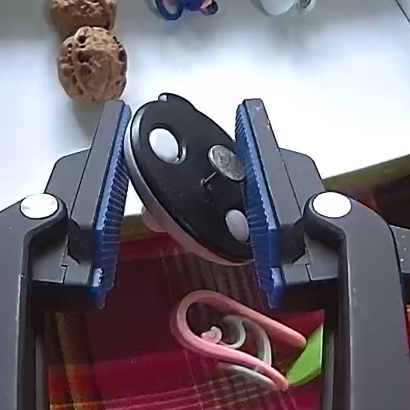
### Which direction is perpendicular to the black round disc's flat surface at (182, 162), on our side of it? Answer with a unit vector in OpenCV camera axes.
x=0.51, y=-0.47, z=-0.72

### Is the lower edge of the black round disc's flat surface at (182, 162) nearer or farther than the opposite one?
nearer

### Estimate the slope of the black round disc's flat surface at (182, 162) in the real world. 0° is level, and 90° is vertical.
23°

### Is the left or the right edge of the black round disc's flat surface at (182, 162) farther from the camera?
the right edge

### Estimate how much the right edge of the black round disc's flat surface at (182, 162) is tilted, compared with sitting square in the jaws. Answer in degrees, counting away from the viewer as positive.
28

